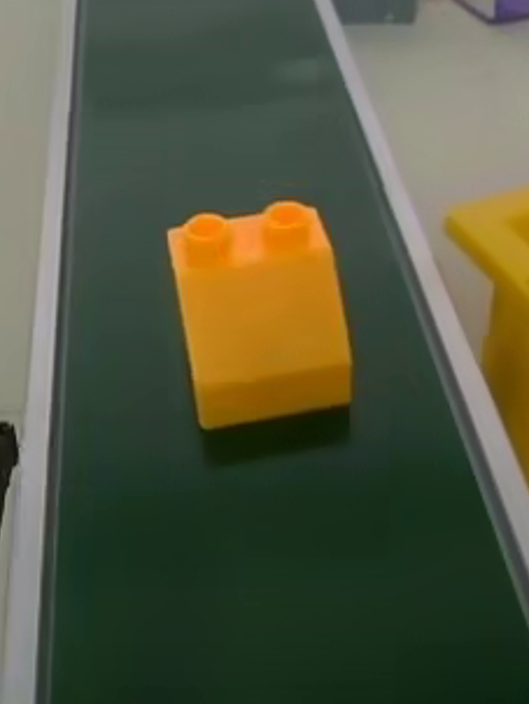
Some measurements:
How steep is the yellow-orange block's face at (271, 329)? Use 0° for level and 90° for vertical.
58°
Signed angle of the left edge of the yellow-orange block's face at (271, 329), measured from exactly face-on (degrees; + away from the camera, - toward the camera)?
-5
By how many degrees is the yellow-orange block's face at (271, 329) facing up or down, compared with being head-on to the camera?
9° down
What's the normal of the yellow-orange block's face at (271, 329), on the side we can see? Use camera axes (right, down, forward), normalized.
[0.07, 0.18, -0.98]
